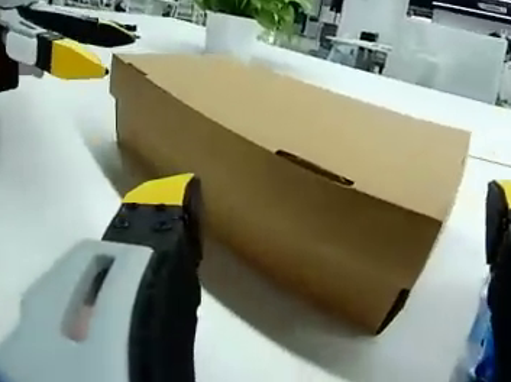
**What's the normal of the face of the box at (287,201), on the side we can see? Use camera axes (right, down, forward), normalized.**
[-0.69, 0.38, -0.62]

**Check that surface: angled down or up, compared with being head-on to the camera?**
Down.

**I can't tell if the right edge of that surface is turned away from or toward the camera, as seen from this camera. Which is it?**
Toward.

